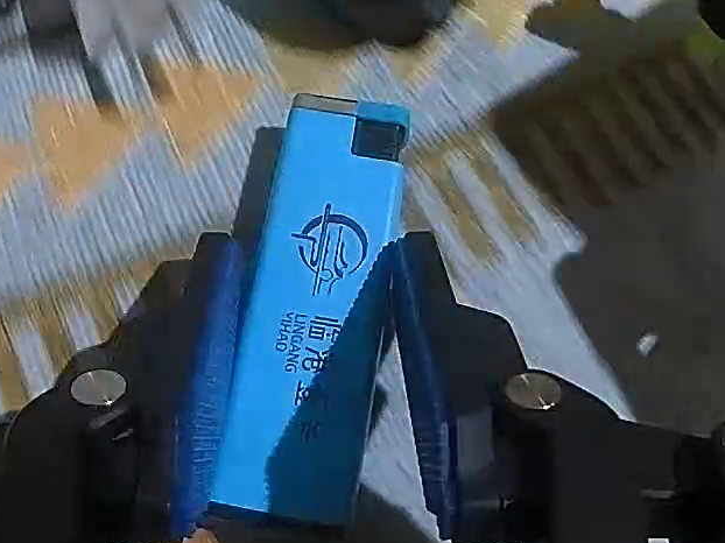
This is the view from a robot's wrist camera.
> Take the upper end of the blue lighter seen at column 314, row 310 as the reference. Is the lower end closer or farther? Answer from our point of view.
Closer
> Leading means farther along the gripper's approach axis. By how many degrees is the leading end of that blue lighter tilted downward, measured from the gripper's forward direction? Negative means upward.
-41
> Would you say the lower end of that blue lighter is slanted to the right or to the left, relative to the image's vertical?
To the left
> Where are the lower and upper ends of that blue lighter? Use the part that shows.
column 281, row 519 and column 345, row 98
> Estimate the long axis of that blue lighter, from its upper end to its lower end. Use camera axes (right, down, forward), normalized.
[-0.11, 0.94, -0.31]
